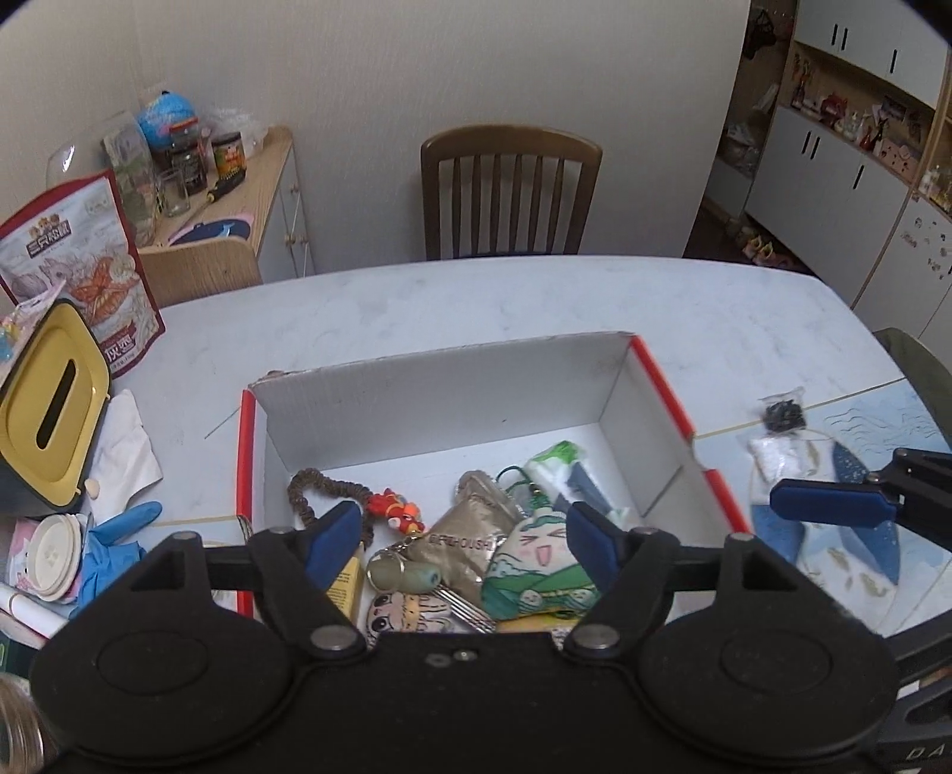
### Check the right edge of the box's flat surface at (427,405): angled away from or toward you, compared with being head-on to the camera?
Away

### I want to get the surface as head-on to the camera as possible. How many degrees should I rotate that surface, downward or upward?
Turn it 47° up

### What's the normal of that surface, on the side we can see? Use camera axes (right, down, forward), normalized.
[0.25, 0.69, -0.68]

